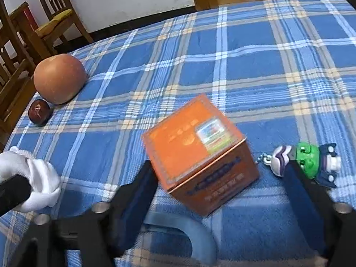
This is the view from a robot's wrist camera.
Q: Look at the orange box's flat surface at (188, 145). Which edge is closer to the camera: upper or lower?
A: The lower edge
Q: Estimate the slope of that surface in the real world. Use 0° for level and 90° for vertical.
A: 2 degrees
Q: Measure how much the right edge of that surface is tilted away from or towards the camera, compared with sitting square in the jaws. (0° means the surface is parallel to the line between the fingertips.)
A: Towards the camera by 14 degrees
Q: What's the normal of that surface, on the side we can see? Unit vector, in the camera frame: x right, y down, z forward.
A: (-0.38, -0.52, -0.76)
